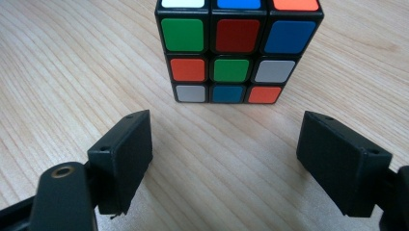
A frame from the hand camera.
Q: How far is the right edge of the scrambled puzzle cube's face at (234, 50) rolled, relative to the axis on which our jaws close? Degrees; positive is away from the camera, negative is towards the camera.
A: -1
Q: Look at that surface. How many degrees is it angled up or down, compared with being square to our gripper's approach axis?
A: Down by 43°.
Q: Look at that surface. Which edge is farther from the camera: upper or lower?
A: Lower.
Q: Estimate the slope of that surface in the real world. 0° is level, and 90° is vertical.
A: 89°.
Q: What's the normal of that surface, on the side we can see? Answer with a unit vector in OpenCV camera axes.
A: (-0.02, 0.87, -0.49)
